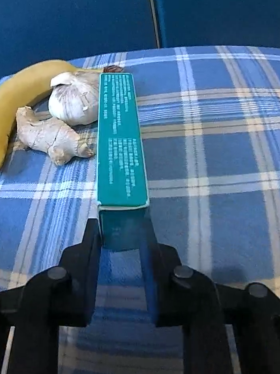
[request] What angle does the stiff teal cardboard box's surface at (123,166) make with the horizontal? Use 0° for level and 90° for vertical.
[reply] 13°
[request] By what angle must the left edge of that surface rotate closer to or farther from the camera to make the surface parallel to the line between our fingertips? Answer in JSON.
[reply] {"turn": "farther", "degrees": 1}
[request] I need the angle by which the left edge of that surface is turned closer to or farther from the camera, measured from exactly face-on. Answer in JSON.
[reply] {"direction": "closer", "degrees": 2}
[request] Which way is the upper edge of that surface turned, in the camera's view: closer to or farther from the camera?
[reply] Farther
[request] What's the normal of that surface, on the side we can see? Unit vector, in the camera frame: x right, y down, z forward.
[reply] (0.09, -0.54, -0.84)
